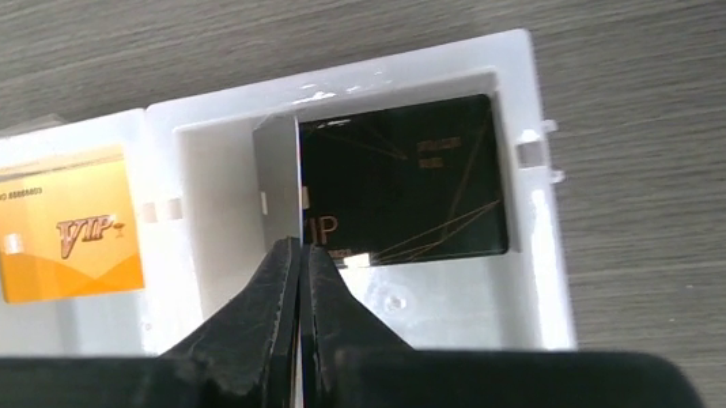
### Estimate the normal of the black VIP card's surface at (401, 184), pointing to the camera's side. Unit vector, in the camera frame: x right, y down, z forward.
(-0.19, 0.07, -0.98)

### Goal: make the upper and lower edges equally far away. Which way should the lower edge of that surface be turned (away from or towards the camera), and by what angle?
turn it 2 degrees towards the camera

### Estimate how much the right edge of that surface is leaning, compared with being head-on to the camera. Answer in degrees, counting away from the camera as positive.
-7

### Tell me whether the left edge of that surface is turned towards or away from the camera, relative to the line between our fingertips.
away from the camera

